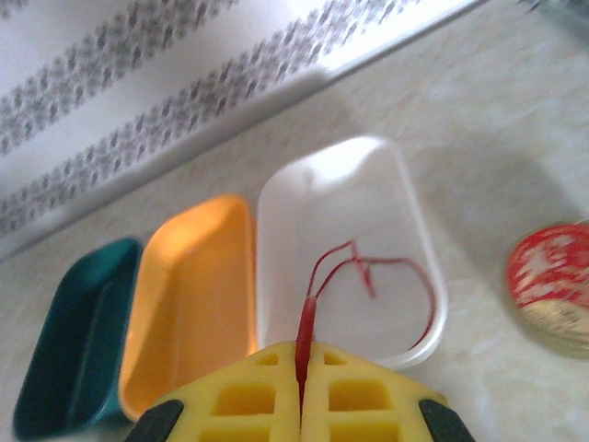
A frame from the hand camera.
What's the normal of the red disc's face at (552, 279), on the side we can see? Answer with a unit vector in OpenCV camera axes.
[-0.46, -0.51, -0.73]
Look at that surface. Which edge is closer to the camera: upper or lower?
Lower
